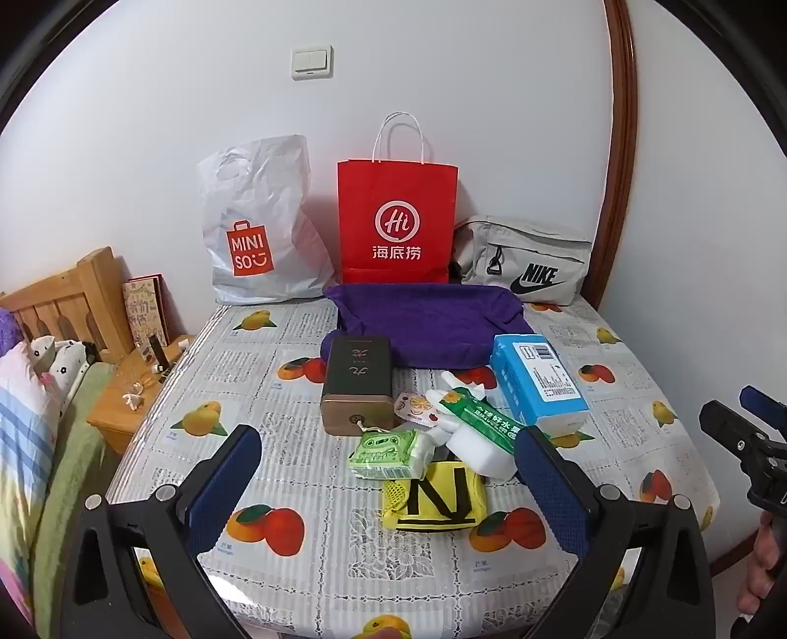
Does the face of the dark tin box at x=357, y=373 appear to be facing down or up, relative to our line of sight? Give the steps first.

Normal (right, down, forward): x=0.05, y=-0.83, z=-0.55
Result: Up.

